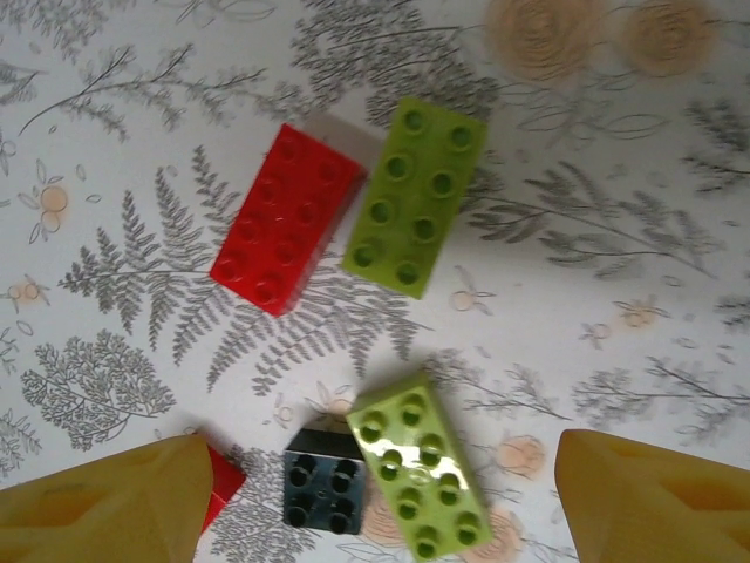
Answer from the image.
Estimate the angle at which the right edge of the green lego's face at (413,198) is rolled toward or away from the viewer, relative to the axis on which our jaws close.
toward the viewer by 9°
